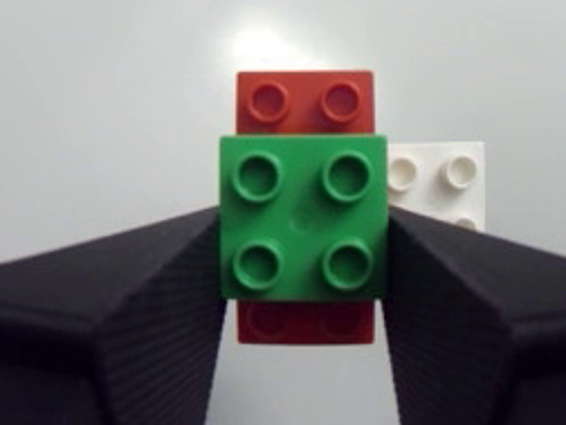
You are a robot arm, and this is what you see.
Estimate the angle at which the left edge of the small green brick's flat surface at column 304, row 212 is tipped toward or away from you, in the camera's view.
away by 1°
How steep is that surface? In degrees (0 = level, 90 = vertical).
21°
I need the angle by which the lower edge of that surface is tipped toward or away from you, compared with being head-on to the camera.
toward by 1°
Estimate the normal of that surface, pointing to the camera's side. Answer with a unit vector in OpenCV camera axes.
[-0.06, -0.01, -1.00]
